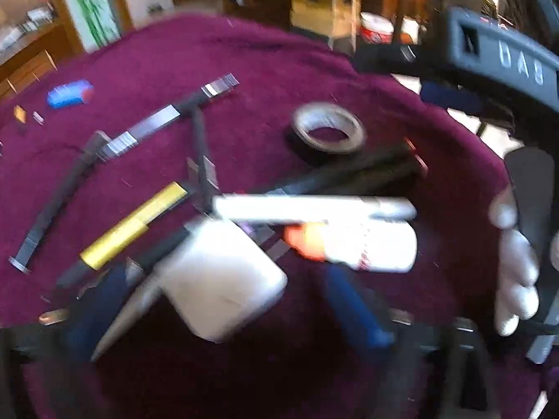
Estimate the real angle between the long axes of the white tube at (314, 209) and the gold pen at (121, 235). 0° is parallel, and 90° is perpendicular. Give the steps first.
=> Ends: left (212, 209); right (415, 207)
Axis, right to left (right, down, forward): (-0.98, 0.00, -0.18)
Other ends: right (187, 183); left (57, 288)
Other axis, left to right: (0.64, -0.63, 0.44)
Result: 45°.
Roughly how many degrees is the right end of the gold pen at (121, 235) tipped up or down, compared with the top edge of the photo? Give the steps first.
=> Ends: right (187, 183); left (57, 288)
Result: 39° up.
